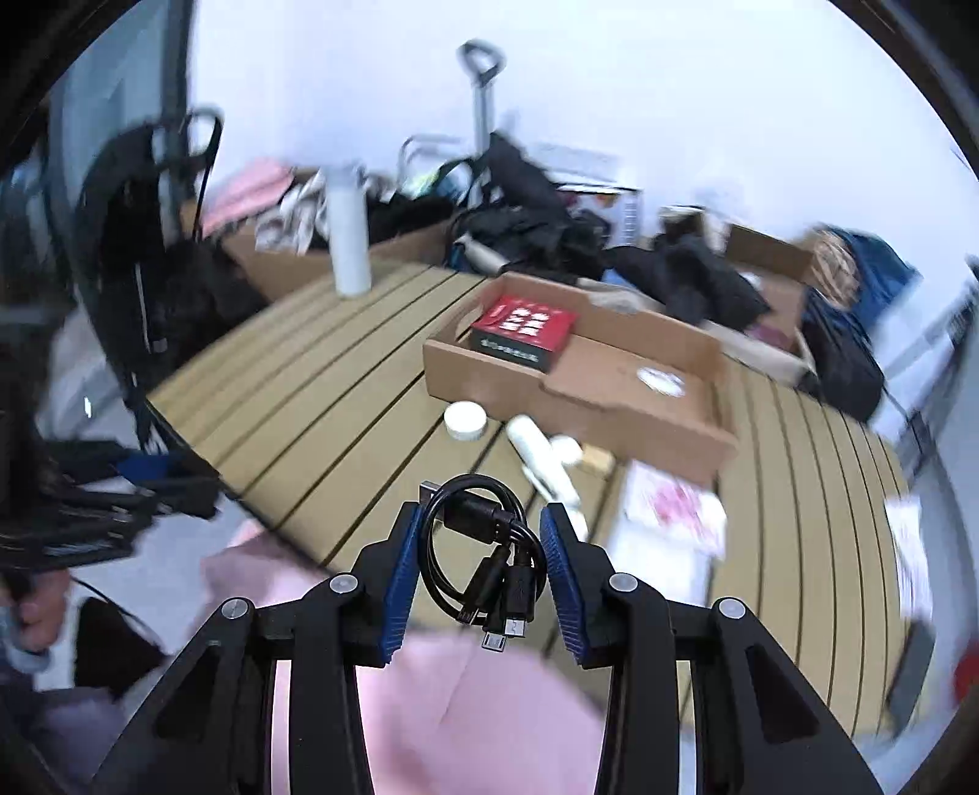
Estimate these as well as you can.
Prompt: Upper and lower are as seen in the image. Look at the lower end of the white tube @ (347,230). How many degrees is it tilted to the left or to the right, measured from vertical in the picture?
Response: 5° right

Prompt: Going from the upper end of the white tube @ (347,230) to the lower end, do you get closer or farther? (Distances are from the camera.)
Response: farther

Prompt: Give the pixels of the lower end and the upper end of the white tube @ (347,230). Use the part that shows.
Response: (354,296) and (343,165)

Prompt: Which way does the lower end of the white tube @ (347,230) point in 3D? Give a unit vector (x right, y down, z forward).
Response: x=-0.07, y=0.74, z=0.67

